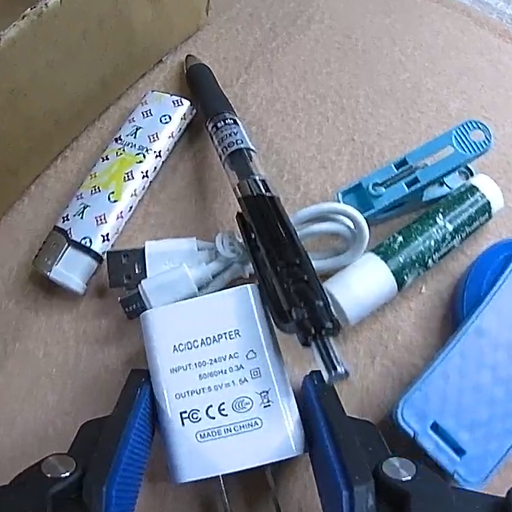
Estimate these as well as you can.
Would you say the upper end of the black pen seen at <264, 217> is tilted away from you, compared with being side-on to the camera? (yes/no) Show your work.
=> Ends: upper <189, 55>; lower <334, 382>
Axis, lower to upper (right, down, forward): x=-0.32, y=-0.80, z=0.51
Result: Yes.
